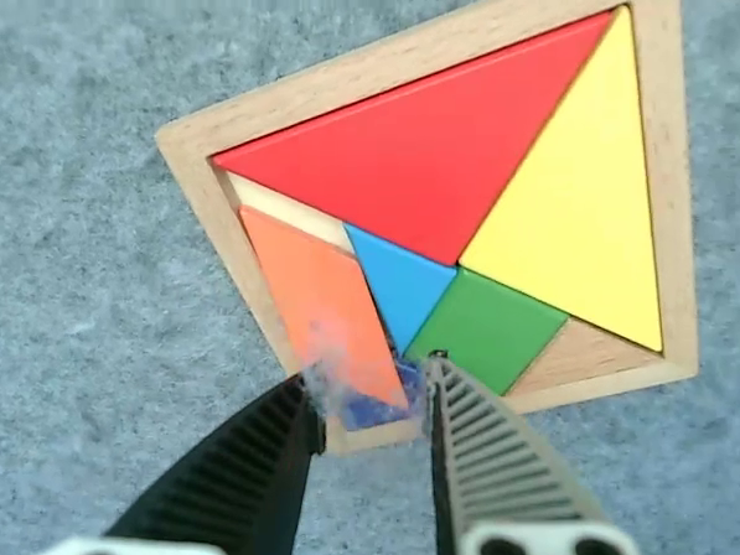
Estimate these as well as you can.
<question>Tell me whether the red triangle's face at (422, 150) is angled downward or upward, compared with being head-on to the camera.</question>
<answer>downward</answer>
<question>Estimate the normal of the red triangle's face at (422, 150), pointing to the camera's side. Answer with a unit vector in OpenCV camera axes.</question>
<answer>x=-0.04, y=0.49, z=-0.87</answer>
